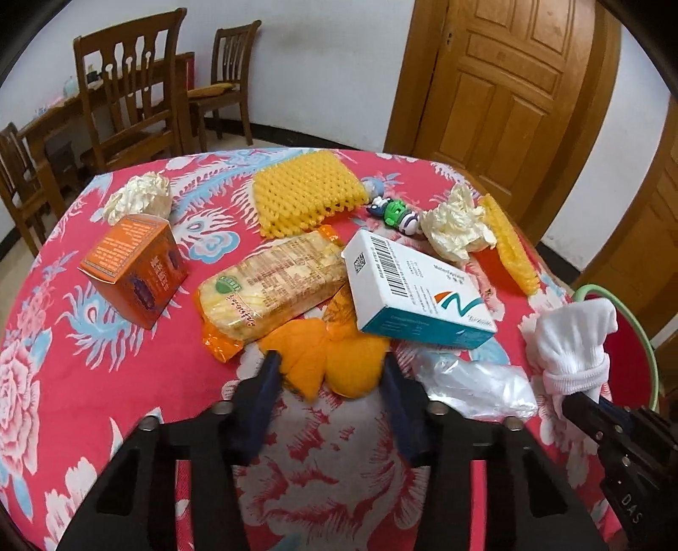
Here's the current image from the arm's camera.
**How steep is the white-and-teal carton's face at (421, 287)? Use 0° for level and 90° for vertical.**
19°

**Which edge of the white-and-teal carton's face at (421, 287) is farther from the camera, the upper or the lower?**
the upper edge

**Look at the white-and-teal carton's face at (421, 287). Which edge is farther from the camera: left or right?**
the right edge

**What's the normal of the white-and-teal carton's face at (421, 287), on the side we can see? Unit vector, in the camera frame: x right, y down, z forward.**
x=0.43, y=-0.66, z=-0.62

